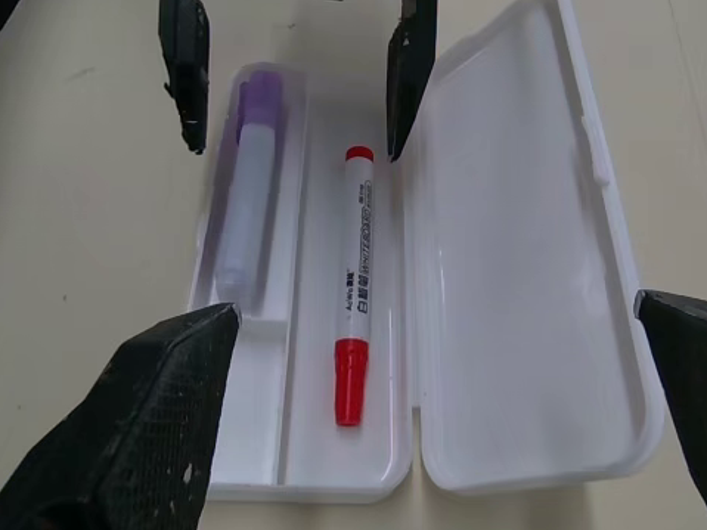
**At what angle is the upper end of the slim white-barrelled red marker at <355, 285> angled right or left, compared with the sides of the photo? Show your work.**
Ends: upper <363, 146>; lower <348, 426>
Result: 3 degrees right.

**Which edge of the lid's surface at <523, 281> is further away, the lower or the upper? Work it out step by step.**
Normal (right, down, forward): x=-0.82, y=-0.31, z=-0.49
Result: The upper edge.

